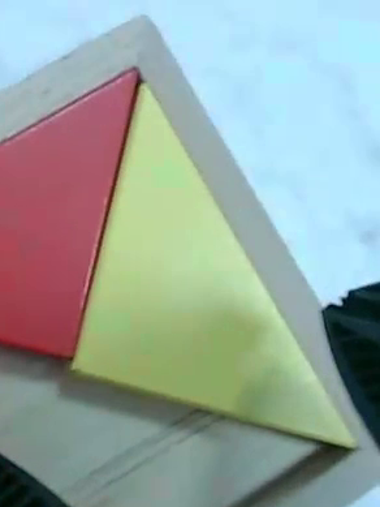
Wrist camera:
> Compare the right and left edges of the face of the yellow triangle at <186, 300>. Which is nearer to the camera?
the left edge
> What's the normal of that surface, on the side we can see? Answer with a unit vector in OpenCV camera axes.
[0.43, -0.10, -0.90]
